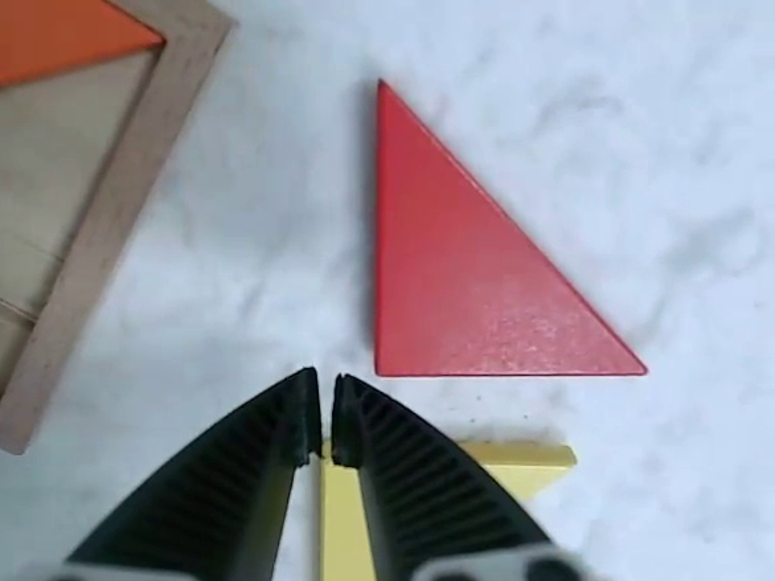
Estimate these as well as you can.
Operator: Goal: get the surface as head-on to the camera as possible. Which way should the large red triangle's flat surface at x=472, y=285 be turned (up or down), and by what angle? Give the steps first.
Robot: Normal (right, down, forward): x=0.05, y=0.33, z=-0.94
Result: turn it up by 19 degrees
